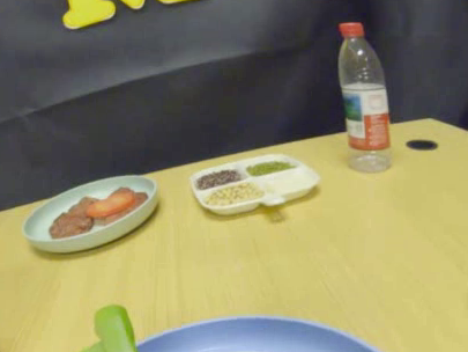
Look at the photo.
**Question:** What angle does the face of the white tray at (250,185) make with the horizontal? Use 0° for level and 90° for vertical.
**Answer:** 1 degree

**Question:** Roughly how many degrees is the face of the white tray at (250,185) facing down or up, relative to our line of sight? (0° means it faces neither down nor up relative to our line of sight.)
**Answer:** Up by 66 degrees

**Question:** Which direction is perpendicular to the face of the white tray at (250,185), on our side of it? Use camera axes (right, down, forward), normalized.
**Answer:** x=-0.19, y=-0.91, z=-0.36

